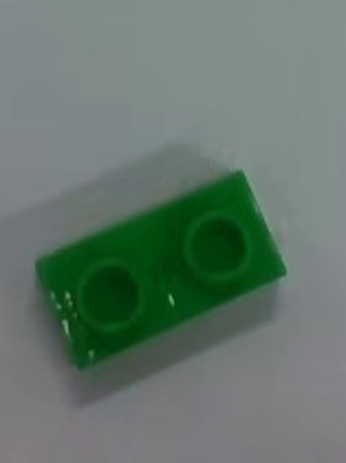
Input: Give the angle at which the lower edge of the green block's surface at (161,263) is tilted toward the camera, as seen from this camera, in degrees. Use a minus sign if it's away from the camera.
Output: 6
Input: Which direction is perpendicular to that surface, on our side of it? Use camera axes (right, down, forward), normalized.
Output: [-0.02, -0.13, -0.99]
